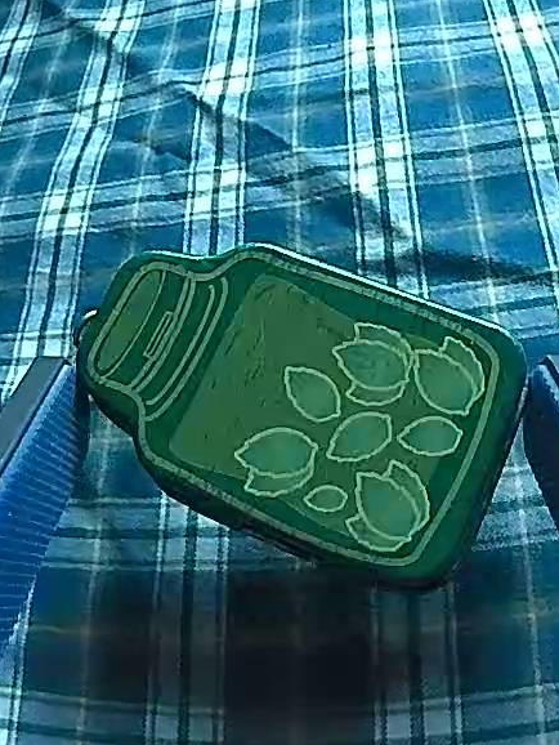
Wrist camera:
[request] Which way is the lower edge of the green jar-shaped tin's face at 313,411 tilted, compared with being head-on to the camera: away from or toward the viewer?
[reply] Toward.
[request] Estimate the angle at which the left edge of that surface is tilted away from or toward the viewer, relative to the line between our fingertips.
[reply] Away by 7 deg.
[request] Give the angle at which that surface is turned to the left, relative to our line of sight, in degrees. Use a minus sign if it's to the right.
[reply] 7
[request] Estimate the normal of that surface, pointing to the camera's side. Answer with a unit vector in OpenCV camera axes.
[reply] [-0.15, -0.35, -0.92]
